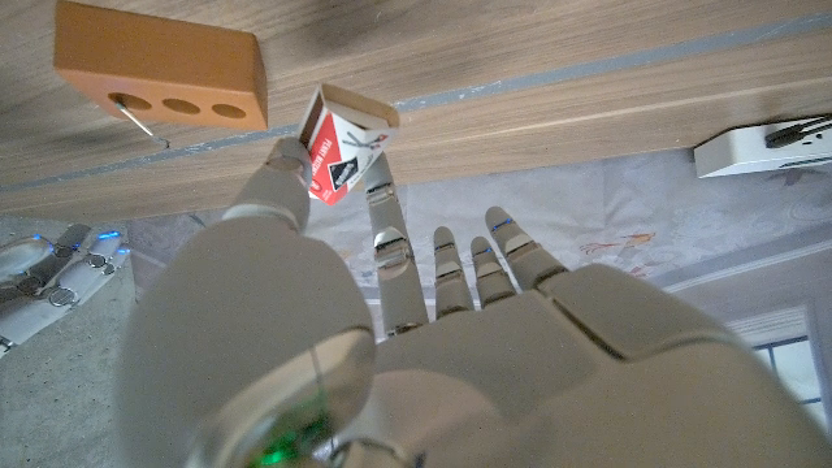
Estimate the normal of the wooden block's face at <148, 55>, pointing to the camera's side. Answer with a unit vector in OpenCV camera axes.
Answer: x=0.31, y=-0.04, z=-0.95
